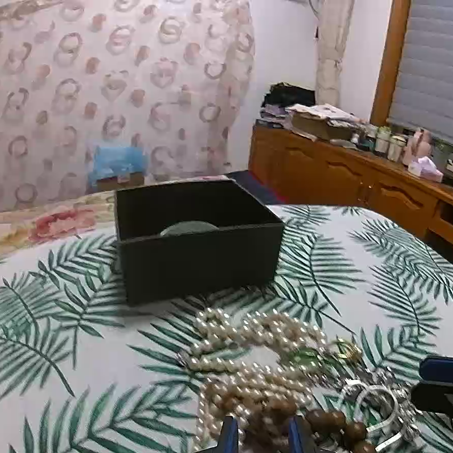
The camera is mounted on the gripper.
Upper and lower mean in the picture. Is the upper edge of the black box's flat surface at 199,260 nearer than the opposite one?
Yes.
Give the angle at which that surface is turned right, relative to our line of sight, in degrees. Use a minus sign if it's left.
18
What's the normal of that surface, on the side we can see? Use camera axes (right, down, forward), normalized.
x=0.33, y=0.43, z=-0.84
